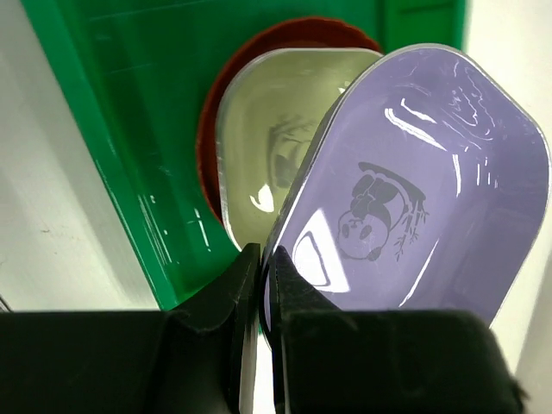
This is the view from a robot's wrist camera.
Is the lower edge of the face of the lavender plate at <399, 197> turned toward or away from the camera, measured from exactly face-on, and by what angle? away by 15°
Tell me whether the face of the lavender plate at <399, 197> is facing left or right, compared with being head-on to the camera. right
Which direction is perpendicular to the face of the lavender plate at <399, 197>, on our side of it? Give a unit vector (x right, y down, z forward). [0.24, 0.24, -0.94]
